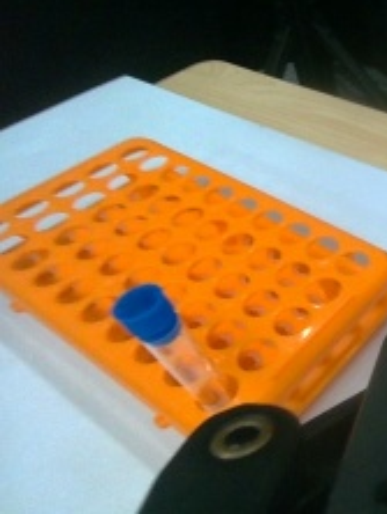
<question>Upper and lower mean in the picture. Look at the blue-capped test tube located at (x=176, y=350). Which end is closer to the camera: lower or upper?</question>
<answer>upper</answer>
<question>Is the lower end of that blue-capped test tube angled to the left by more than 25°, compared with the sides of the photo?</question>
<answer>no</answer>
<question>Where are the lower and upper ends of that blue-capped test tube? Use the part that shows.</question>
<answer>(x=223, y=407) and (x=128, y=290)</answer>
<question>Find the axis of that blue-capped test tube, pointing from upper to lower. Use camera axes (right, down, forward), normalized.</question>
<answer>(0.35, 0.66, 0.67)</answer>
